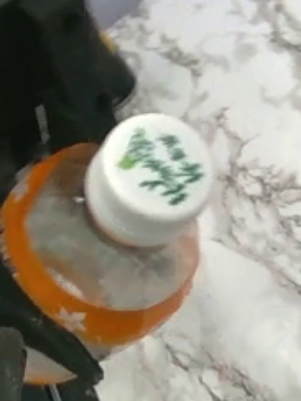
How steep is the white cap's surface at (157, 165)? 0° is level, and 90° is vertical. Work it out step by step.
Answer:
Normal (right, down, forward): x=0.25, y=-0.37, z=-0.89
Up: x=-0.50, y=-0.55, z=-0.67
Result: 48°
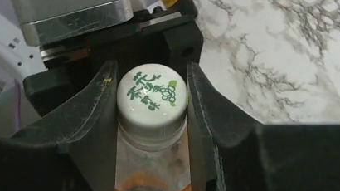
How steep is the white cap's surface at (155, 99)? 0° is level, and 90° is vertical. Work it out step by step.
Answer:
Normal (right, down, forward): x=0.04, y=-0.45, z=-0.89
Up: x=-0.41, y=-0.55, z=-0.73
Result: 28°
